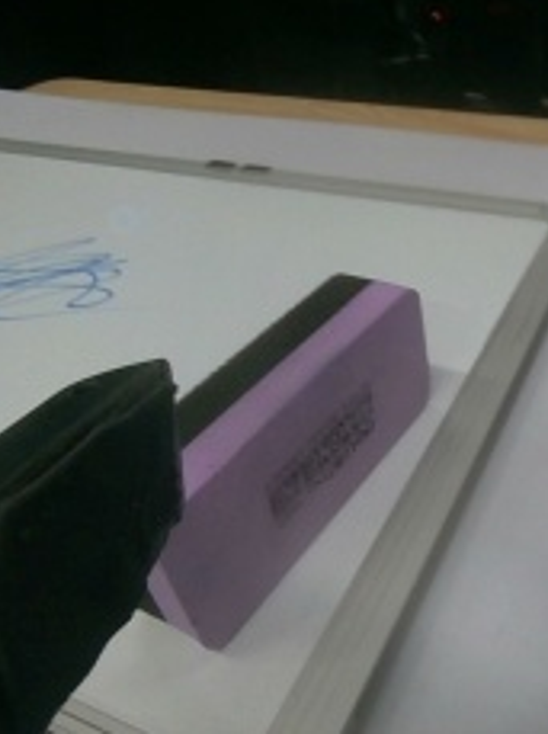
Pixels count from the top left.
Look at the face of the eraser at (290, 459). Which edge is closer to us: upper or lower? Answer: The upper edge.
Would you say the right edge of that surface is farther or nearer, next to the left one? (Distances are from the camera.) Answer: Farther.
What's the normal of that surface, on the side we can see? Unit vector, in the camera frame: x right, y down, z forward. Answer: x=0.74, y=0.26, z=-0.62
